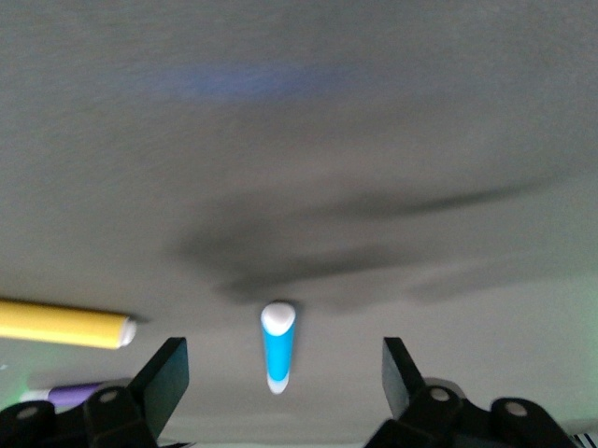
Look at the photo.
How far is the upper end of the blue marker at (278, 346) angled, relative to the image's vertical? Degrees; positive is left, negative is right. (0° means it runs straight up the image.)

0

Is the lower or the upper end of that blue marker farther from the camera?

lower

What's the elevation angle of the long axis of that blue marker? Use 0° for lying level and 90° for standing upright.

2°

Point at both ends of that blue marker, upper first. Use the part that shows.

(278, 301) and (278, 394)

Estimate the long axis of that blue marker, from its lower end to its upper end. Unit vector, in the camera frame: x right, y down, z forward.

x=0.05, y=-0.63, z=-0.78

